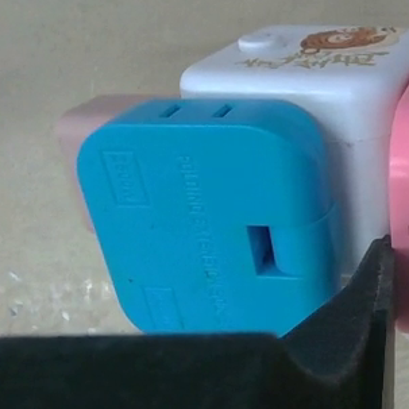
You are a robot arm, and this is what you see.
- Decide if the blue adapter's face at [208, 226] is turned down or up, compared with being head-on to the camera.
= down
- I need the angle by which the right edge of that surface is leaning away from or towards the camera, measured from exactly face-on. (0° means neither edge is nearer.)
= 25 degrees towards the camera
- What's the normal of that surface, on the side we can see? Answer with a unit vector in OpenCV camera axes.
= [-0.38, 0.45, -0.81]
